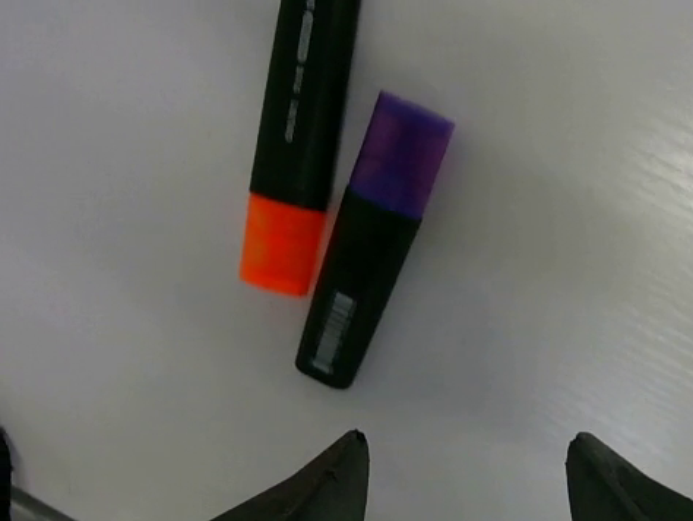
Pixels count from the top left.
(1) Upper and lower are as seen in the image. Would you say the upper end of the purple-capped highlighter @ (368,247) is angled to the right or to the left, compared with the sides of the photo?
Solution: Right.
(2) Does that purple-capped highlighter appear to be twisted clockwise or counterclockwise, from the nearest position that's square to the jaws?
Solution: CW.
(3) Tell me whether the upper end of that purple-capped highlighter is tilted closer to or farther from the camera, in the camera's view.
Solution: Closer.
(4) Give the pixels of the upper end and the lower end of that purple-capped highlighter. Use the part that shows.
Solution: (421,107) and (317,381)
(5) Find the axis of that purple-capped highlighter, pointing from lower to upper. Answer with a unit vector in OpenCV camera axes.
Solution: [0.33, -0.88, -0.34]
